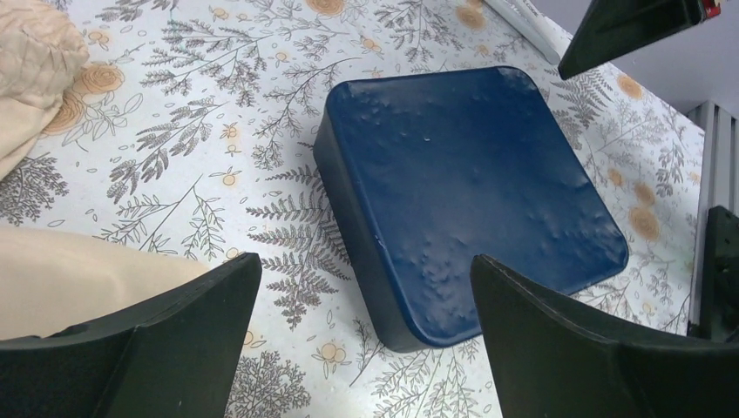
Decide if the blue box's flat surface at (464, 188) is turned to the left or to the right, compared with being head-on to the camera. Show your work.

Normal (right, down, forward): x=0.27, y=-0.41, z=-0.87
Result: to the right

